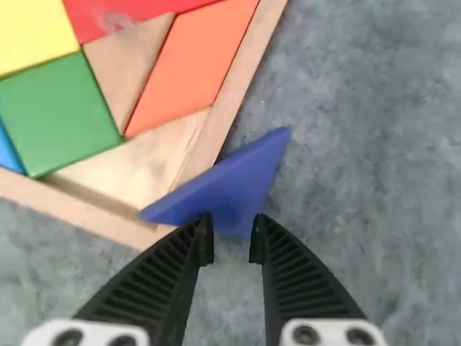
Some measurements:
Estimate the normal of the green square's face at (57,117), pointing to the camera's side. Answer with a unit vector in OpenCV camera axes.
x=0.12, y=0.08, z=-0.99
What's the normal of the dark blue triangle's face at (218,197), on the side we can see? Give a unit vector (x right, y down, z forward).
x=0.24, y=0.36, z=-0.90
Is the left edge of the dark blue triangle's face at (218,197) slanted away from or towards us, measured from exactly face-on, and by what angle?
13° towards
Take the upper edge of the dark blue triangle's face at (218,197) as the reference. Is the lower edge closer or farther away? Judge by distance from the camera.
Farther away
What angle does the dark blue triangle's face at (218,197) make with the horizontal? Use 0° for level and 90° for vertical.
19°
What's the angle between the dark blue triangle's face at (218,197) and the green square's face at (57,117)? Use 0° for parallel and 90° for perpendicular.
18°
